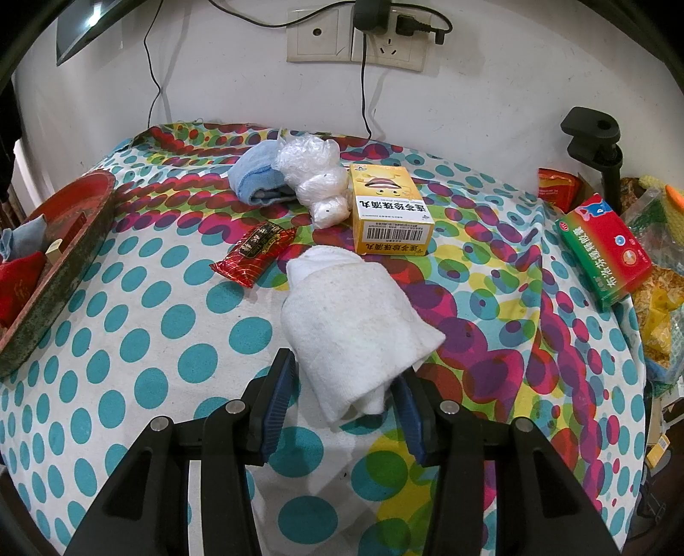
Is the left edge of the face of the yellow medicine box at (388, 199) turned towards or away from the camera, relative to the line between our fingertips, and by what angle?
2° towards the camera

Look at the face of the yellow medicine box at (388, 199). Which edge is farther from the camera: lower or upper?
the upper edge

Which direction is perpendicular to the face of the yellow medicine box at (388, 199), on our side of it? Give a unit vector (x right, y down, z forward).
(0.05, -0.66, -0.75)

